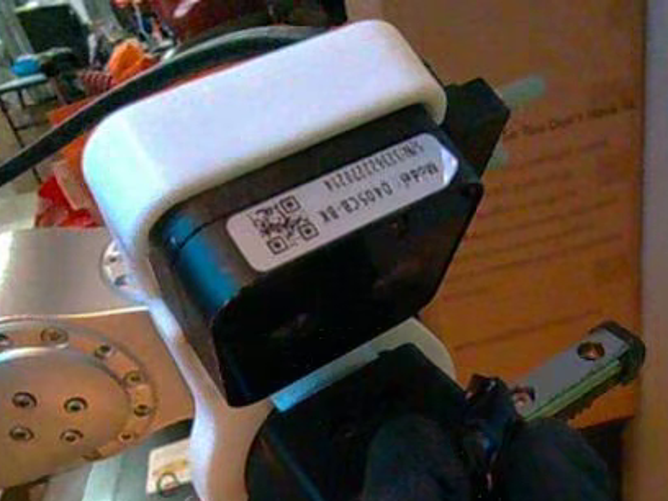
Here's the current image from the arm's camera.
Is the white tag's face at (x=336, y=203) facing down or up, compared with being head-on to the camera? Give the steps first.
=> Normal (right, down, forward): [0.11, -0.50, -0.86]
Result: up
